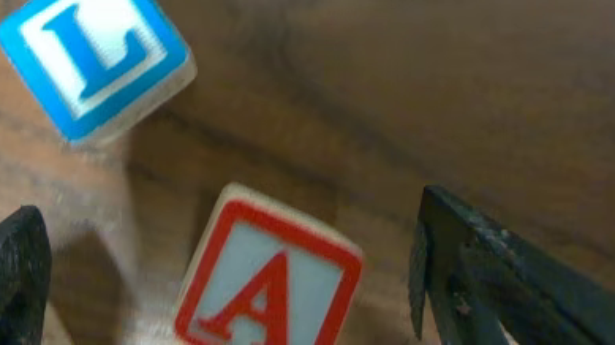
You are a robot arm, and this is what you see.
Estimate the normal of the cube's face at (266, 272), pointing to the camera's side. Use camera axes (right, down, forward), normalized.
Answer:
[0.16, 0.04, -0.99]
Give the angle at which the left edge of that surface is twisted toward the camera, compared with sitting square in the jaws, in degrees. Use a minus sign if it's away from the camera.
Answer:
0
